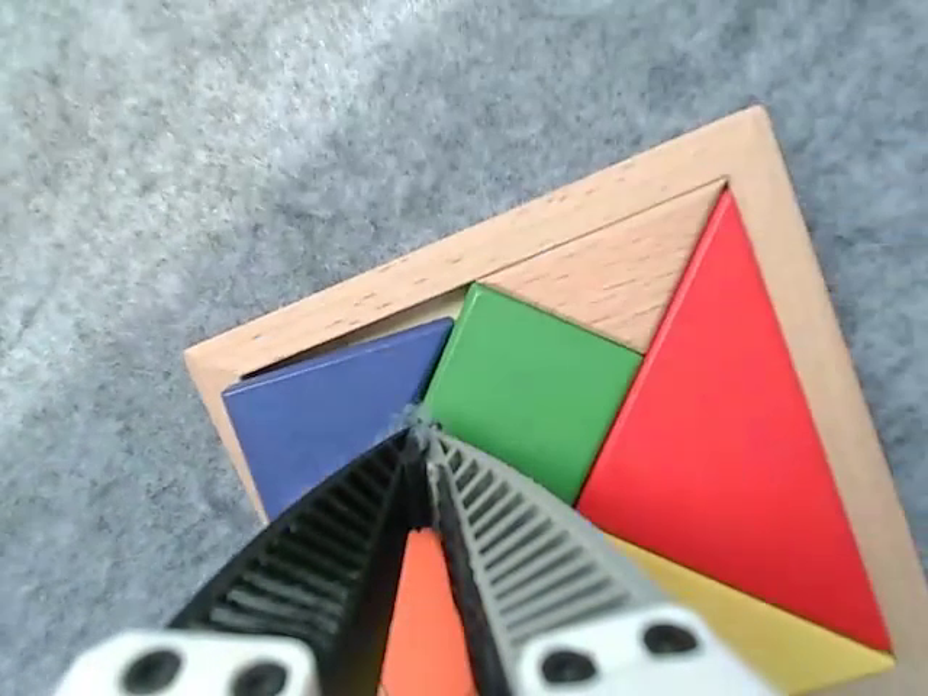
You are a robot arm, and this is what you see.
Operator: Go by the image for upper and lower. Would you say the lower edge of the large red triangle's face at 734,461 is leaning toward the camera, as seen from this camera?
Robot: No.
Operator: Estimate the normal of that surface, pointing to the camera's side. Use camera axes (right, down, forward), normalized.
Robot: x=-0.08, y=0.17, z=-0.98
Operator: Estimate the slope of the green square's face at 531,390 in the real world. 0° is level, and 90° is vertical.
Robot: 0 deg.
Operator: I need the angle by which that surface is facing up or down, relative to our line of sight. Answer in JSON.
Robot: {"direction": "down", "degrees": 13}
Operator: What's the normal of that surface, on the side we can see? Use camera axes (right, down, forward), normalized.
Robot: x=-0.10, y=0.16, z=-0.98
